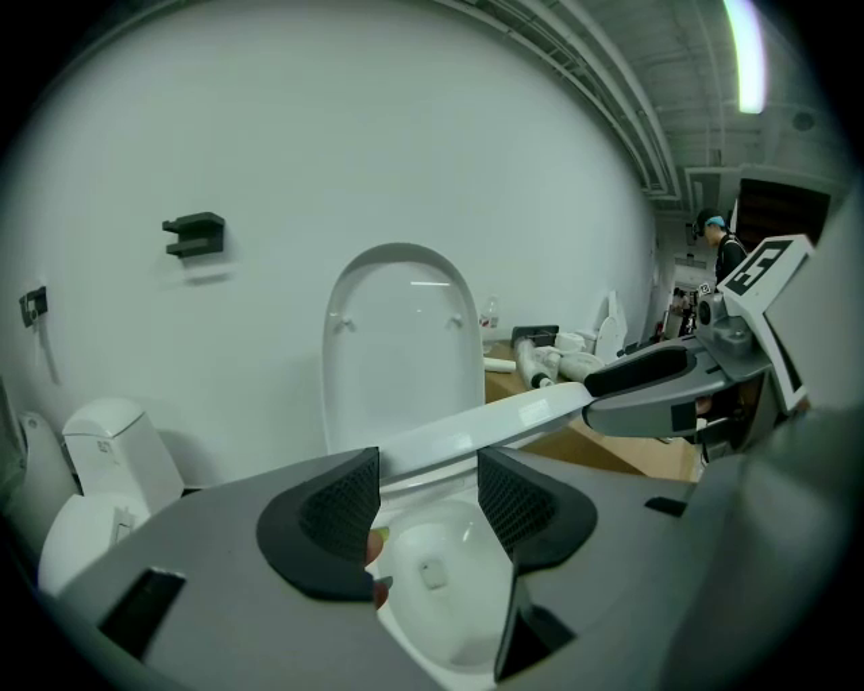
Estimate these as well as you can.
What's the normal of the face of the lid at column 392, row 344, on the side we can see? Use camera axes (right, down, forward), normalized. [0.36, 0.10, -0.93]
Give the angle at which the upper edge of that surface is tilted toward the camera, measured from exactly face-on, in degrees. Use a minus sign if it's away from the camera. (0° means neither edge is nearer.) 5
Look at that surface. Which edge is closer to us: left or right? left
